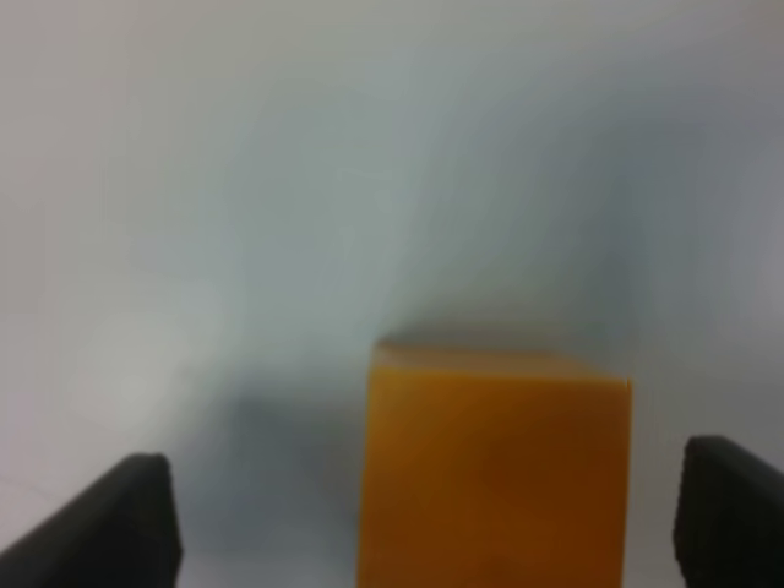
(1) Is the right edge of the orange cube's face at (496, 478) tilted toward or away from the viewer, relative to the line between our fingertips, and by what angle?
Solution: 1° away from the viewer
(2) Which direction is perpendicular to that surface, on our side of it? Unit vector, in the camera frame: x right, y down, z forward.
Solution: x=0.02, y=-0.01, z=-1.00
